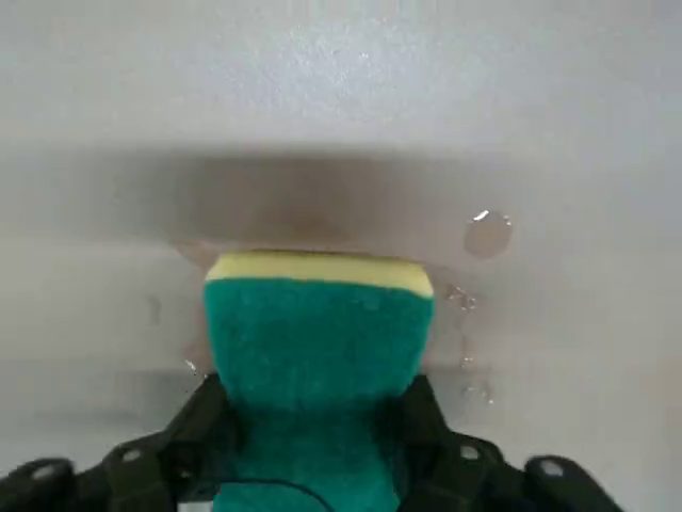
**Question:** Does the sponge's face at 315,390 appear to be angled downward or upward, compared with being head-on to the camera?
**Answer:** Downward.

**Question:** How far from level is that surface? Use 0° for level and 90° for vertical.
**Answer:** 3 deg.

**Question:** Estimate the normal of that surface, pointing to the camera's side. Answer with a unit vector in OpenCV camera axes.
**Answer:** (0.03, 0.23, -0.97)

